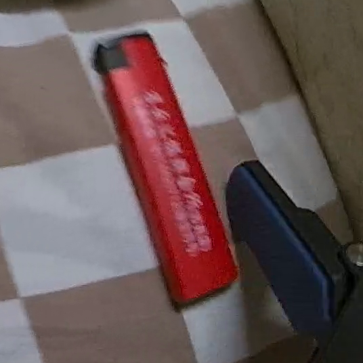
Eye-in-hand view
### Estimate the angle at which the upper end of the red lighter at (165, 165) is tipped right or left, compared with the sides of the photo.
19 deg left

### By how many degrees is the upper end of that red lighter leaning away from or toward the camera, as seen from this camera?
6 deg away from the camera

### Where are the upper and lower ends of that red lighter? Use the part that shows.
(117, 36) and (207, 295)

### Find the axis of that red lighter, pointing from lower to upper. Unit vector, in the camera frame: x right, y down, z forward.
x=-0.34, y=-0.94, z=0.05

